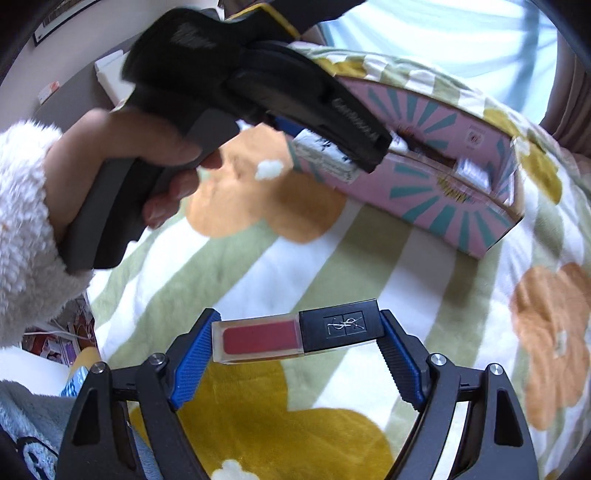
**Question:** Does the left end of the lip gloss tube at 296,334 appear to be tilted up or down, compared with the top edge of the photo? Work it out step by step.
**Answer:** Ends: left 210,344; right 380,316
Result: Down

